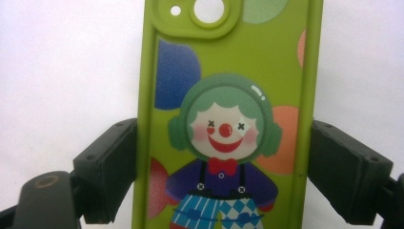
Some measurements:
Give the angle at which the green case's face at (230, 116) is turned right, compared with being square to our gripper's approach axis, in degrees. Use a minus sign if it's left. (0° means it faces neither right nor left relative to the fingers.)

-2

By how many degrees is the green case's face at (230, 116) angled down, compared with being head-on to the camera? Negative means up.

4

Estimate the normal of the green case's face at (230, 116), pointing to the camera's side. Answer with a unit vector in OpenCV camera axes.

[-0.03, 0.06, -1.00]

